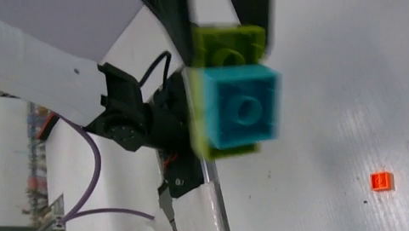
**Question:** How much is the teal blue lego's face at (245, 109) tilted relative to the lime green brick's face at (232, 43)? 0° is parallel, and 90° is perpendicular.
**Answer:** 5°

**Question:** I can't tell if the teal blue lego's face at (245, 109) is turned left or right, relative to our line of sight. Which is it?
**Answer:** right

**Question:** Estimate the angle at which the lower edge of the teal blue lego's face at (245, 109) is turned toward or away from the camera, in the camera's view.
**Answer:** 17° away

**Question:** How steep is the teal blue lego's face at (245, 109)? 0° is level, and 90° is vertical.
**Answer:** 69°

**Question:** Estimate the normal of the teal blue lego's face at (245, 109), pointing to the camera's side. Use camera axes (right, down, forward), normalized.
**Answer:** (0.19, 0.30, -0.94)

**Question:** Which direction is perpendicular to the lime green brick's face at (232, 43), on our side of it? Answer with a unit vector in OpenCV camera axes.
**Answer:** (0.27, 0.26, -0.93)

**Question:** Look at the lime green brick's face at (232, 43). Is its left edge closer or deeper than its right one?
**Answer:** closer

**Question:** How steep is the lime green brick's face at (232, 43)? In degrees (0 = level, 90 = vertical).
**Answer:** 72°

